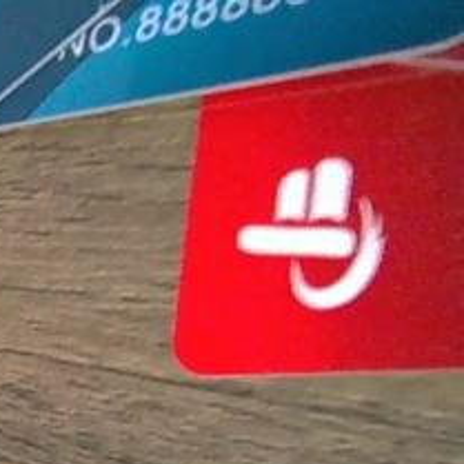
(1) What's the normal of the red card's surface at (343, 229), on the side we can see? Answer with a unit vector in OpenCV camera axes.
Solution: [-0.37, -0.27, -0.89]
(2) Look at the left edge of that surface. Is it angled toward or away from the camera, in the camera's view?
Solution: away from the camera
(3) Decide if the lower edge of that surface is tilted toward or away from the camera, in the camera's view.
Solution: toward the camera
